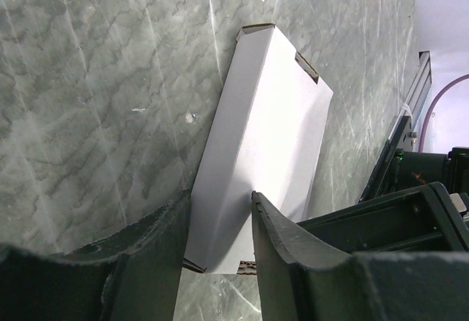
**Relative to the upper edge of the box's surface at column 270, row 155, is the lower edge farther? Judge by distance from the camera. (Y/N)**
Y

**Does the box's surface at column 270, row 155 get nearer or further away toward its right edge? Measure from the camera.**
Further away

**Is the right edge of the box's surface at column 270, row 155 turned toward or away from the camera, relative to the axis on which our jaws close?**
Away

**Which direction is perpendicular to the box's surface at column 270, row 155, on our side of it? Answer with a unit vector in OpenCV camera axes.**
[0.75, 0.10, -0.66]

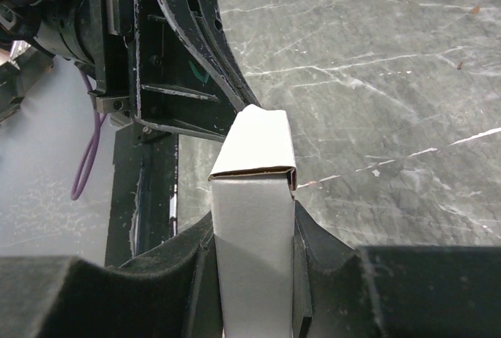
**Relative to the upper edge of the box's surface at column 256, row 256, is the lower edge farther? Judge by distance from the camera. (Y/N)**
Y

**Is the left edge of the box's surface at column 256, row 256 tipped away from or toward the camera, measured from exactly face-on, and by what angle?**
Away by 5°

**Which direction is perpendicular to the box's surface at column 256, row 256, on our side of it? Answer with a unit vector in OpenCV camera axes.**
[-0.10, 0.32, -0.94]

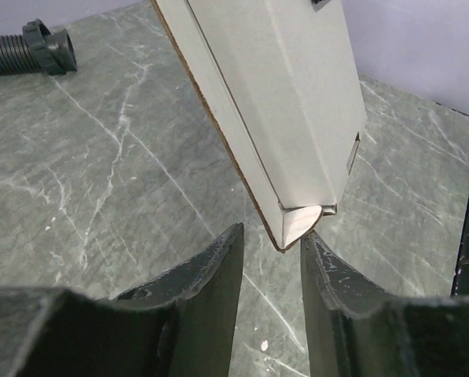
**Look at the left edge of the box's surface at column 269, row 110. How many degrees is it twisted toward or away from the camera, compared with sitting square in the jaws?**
Away by 1°

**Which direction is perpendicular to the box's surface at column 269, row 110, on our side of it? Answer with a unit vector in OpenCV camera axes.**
[-0.14, 0.58, -0.80]

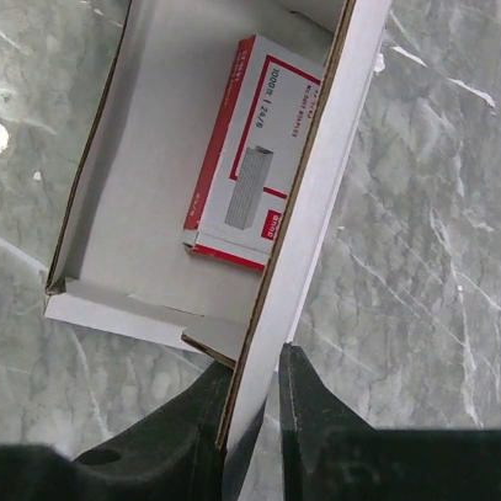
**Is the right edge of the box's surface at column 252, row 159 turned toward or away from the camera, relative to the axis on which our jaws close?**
Away

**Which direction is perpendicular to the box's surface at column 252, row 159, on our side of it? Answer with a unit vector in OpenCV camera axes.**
[0.29, 0.11, -0.95]

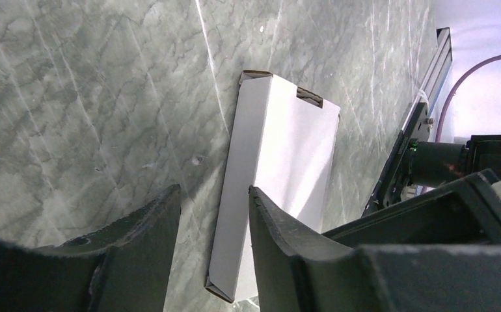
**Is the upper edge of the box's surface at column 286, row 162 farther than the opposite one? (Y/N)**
N

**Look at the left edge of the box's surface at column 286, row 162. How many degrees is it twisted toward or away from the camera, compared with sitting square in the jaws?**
Toward by 41°

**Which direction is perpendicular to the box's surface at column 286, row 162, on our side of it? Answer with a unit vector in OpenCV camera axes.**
[0.71, 0.10, -0.69]

